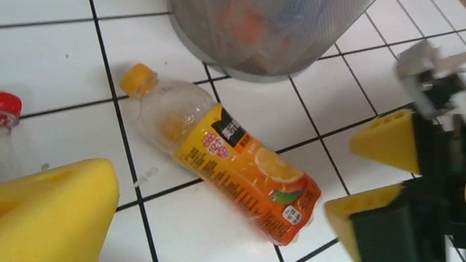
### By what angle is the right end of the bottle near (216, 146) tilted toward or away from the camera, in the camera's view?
toward by 6 degrees

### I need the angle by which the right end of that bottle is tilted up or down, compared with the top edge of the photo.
down by 38 degrees

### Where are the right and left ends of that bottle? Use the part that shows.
(309, 219) and (125, 74)

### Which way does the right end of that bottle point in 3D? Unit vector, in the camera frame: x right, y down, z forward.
[0.79, 0.61, -0.09]

